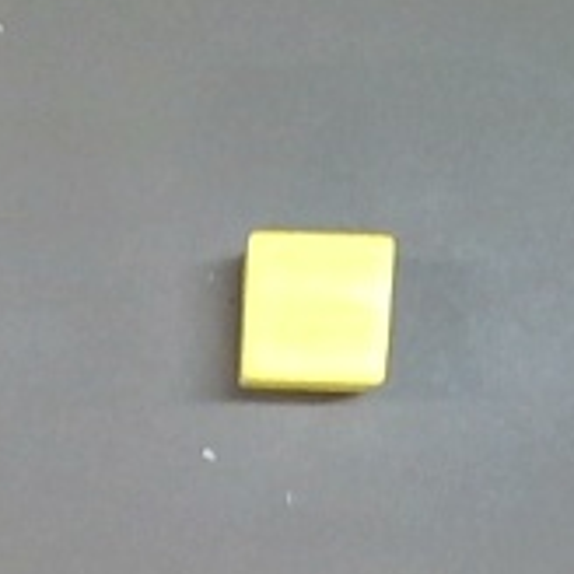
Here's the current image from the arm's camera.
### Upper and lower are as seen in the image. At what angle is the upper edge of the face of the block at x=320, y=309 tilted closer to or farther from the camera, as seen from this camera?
Farther by 3°.

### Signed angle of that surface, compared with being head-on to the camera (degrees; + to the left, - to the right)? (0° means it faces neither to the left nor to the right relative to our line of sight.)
-2

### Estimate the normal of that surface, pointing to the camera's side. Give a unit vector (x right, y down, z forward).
x=0.01, y=-0.07, z=-1.00

